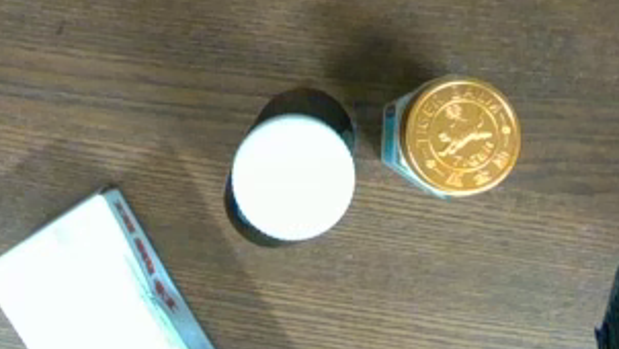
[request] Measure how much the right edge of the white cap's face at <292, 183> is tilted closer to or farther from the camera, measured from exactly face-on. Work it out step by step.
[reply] Normal (right, down, forward): x=0.04, y=0.34, z=-0.94
Result: 1 degree farther
